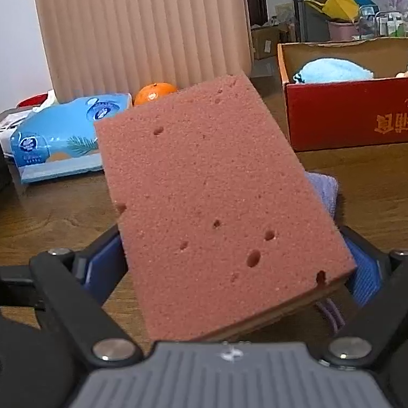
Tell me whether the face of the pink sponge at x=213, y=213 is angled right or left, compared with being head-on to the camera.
left
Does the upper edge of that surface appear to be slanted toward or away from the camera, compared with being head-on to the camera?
away
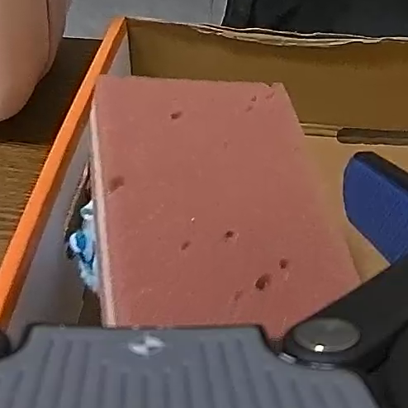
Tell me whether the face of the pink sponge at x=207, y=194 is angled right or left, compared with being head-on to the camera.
right
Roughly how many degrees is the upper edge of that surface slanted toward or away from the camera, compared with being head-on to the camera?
37° away
